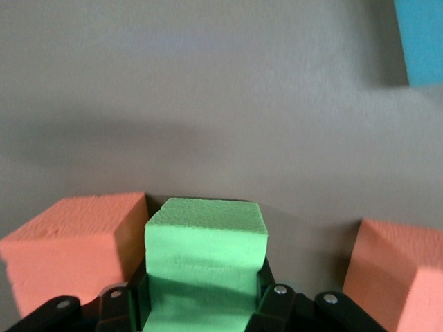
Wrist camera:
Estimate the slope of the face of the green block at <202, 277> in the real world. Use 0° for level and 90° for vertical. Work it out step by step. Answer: Normal (right, down, forward): (-0.02, 0.15, -0.99)
Up: (0.00, 0.22, -0.98)
Result: 4°
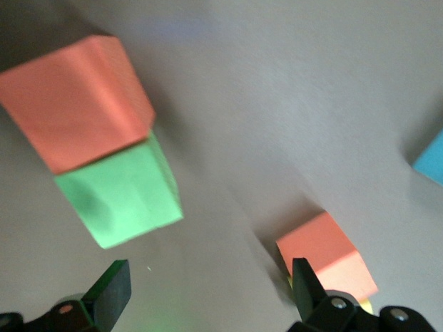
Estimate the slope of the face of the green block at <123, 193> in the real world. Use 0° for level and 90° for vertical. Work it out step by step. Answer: Normal (right, down, forward): (0.30, 0.36, -0.89)
Up: (0.12, 0.41, -0.90)
Result: 11°
